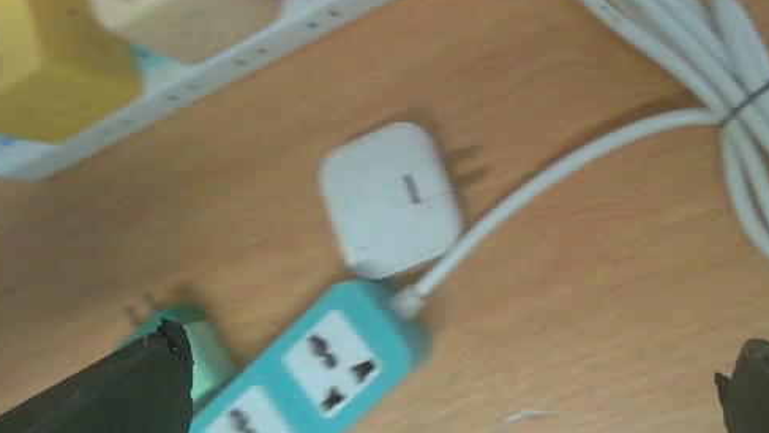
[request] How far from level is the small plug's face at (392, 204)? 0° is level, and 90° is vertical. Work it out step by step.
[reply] Normal (right, down, forward): [-0.30, -0.08, -0.95]
Up: [-0.33, -0.07, -0.94]
Result: 2°
